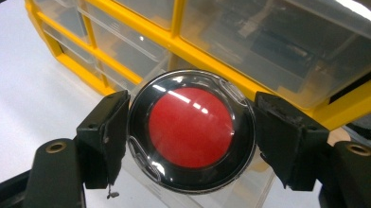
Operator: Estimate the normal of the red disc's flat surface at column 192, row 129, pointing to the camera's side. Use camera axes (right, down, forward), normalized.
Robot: x=0.04, y=-0.42, z=-0.91
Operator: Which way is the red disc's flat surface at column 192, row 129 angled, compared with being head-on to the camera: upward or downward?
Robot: Up
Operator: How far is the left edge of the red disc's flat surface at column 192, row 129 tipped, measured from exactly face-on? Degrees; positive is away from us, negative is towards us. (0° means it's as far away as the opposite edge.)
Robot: -4
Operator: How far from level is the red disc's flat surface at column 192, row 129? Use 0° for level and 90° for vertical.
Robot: 8 degrees
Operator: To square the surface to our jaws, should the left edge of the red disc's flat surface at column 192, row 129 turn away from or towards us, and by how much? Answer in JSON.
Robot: {"turn": "towards", "degrees": 2}
